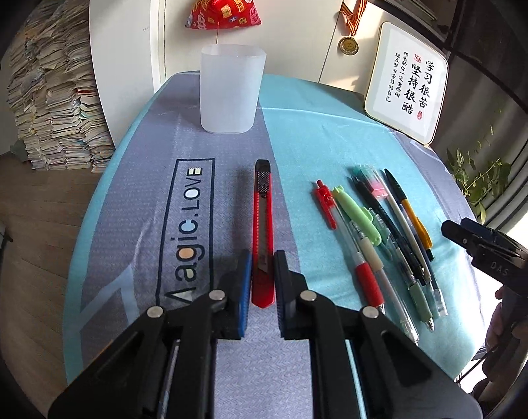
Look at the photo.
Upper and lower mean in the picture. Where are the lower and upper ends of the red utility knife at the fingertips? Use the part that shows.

(262,307) and (263,159)

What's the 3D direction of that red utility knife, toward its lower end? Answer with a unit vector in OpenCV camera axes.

(0.00, 0.75, -0.67)

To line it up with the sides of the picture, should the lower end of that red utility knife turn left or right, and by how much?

0°

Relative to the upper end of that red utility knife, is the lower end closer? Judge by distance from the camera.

yes

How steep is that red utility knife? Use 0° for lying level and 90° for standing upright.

7°

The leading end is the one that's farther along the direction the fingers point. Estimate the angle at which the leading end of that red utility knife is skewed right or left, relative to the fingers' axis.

0°

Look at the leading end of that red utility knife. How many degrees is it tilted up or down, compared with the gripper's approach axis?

up by 32°

